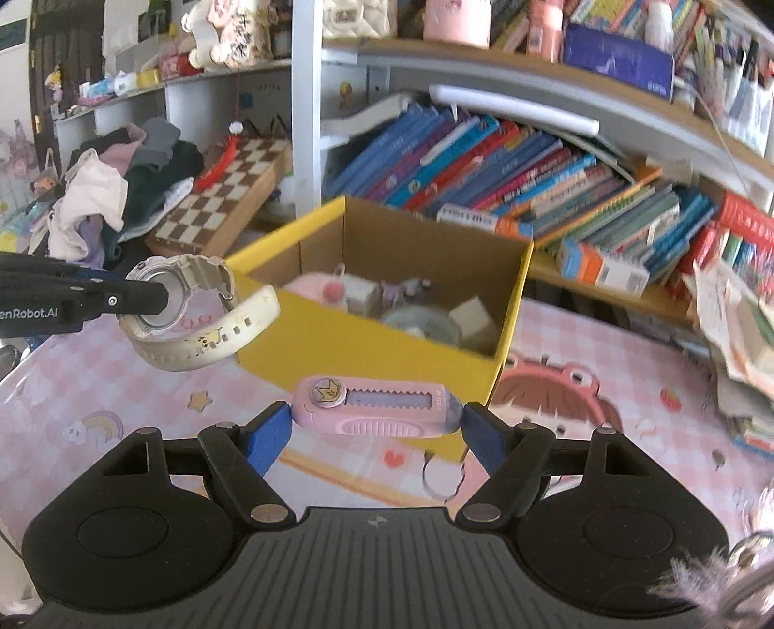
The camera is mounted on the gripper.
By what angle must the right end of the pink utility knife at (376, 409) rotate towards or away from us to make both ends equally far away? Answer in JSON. {"turn": "towards", "degrees": 1}
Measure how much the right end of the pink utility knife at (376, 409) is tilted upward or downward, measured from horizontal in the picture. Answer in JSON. {"direction": "down", "degrees": 4}
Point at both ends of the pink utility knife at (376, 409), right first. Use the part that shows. (461, 413) and (291, 401)
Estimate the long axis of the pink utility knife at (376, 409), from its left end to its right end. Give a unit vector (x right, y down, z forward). (1.00, 0.08, 0.02)
